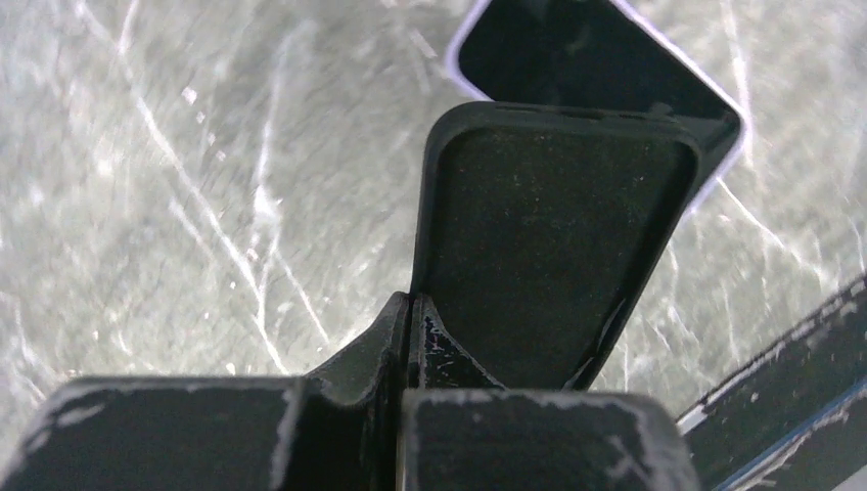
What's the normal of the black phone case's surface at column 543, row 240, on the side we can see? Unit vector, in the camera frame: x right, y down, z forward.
(0.04, 0.63, -0.78)
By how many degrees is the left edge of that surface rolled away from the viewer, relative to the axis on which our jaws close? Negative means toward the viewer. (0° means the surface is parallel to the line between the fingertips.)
-3
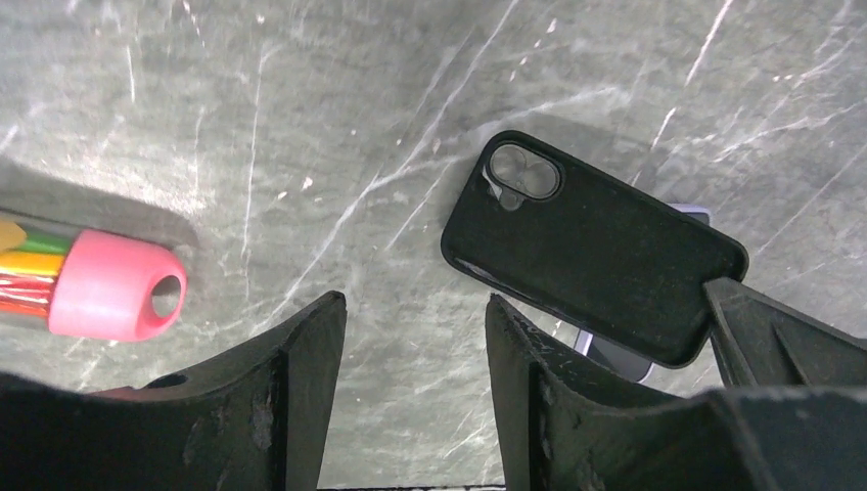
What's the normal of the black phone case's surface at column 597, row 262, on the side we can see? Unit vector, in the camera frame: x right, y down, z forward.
(-0.08, 0.13, -0.99)
